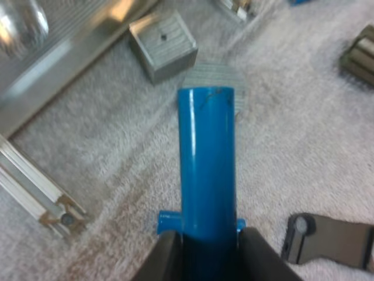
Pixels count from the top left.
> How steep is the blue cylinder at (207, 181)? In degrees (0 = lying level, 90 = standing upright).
16°
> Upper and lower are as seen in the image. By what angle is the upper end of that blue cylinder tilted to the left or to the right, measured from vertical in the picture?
to the left by 2°
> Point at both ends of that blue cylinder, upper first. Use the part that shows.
(203, 87) and (211, 280)
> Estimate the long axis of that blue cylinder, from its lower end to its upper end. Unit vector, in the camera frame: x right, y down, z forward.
(-0.04, -1.00, -0.05)
